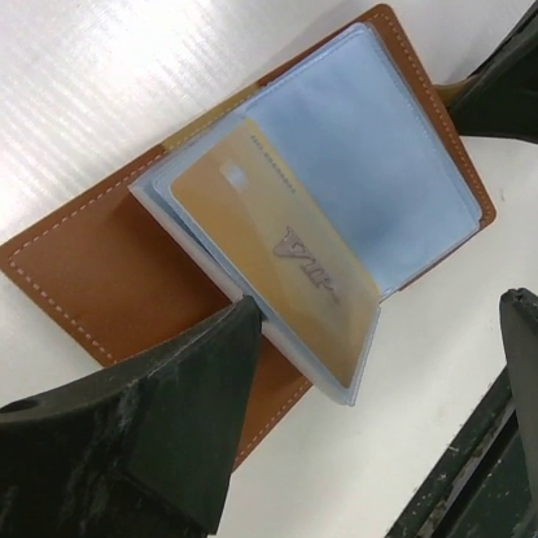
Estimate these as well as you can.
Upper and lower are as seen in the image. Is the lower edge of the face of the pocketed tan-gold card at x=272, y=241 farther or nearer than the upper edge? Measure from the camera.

nearer

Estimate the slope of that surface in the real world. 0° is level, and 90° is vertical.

36 deg

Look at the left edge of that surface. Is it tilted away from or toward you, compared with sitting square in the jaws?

toward

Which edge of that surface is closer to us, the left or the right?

left

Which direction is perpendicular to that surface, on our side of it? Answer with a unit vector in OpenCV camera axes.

[0.64, -0.30, -0.71]

